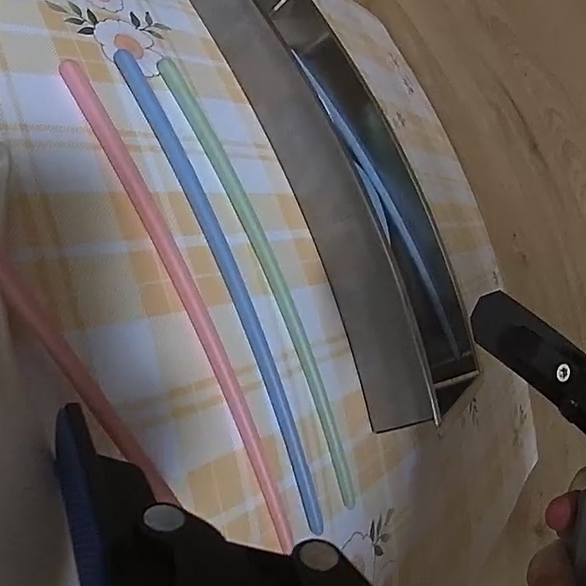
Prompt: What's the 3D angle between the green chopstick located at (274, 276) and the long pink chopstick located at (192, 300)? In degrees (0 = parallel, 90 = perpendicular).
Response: 4°

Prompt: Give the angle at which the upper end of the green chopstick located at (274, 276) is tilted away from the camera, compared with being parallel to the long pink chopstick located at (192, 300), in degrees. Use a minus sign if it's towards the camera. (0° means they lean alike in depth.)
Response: 4

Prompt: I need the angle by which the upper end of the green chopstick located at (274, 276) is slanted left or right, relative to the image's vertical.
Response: left by 23°

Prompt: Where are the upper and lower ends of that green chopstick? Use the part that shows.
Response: (162, 60) and (351, 506)

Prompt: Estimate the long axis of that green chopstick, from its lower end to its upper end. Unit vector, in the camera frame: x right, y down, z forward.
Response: (-0.40, -0.91, -0.02)

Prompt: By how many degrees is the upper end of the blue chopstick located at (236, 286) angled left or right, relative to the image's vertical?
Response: left by 22°

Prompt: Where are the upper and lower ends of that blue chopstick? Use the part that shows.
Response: (118, 50) and (317, 535)

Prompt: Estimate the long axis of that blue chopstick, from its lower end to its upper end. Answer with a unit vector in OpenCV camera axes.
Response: (-0.40, -0.92, -0.01)

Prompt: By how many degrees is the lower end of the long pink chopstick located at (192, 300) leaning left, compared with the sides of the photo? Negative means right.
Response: -25

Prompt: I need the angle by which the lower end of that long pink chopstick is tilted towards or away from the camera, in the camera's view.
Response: away from the camera by 1°

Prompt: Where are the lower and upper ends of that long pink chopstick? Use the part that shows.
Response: (290, 551) and (63, 60)

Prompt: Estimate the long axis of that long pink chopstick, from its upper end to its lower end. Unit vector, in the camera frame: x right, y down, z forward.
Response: (0.43, 0.90, 0.08)

